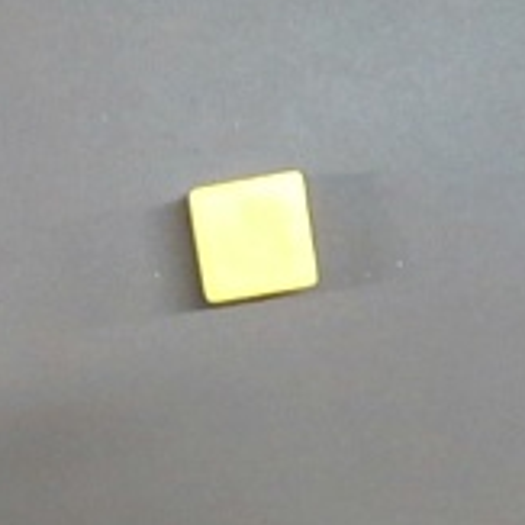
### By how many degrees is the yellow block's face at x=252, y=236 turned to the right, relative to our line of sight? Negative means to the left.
-1

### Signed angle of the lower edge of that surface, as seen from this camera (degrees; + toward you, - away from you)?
1

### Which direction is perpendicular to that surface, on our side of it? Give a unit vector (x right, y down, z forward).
x=0.00, y=0.01, z=-1.00

